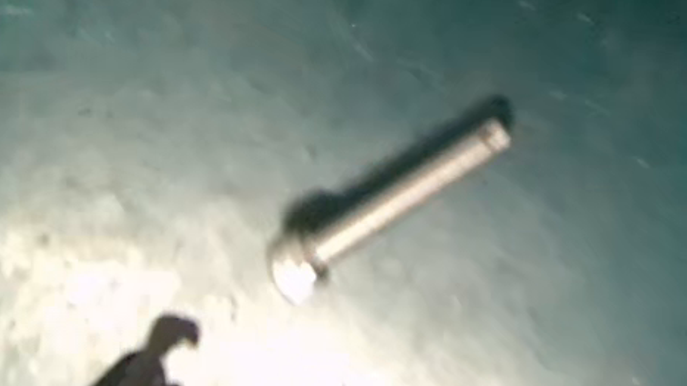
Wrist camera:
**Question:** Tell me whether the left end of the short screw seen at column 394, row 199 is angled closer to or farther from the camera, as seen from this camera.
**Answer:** Farther.

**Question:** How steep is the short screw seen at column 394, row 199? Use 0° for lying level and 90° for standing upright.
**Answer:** 2 deg.

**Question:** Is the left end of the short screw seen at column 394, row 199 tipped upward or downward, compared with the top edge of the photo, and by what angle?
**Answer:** 32 deg down.

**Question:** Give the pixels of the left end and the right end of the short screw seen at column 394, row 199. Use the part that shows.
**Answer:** column 271, row 276 and column 508, row 127

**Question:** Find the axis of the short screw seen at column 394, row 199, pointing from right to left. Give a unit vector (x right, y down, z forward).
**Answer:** x=-0.82, y=0.45, z=0.35

